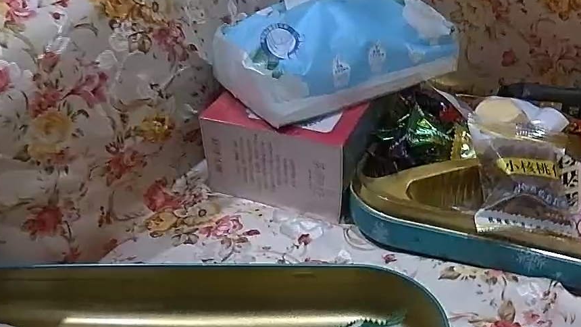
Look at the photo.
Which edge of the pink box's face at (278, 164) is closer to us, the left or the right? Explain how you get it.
Normal (right, down, forward): x=-0.41, y=0.52, z=-0.75
Result: right
